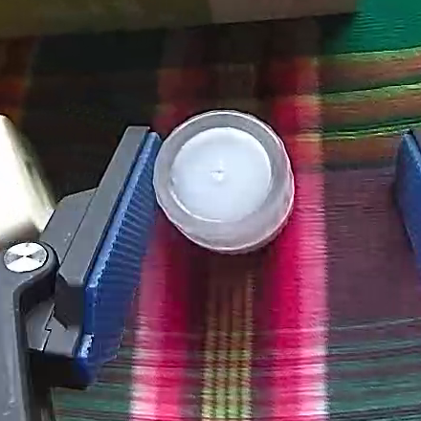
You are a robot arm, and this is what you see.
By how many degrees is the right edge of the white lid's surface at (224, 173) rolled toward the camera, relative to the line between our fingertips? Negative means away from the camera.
4
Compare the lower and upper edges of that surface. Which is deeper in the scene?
The upper edge.
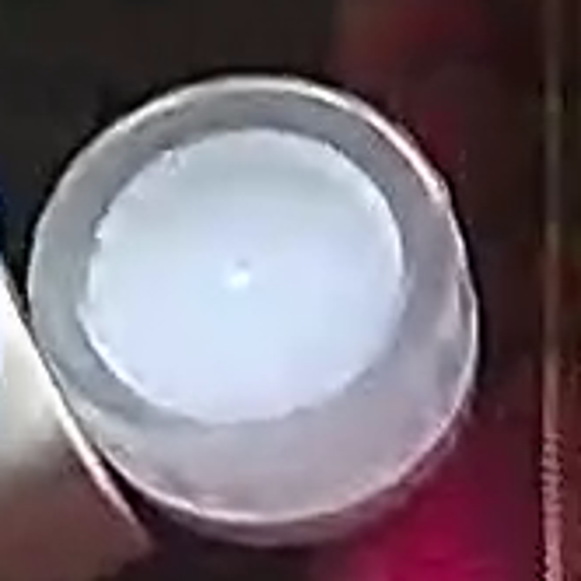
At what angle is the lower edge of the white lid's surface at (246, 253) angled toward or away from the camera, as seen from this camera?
Toward the camera by 22°.
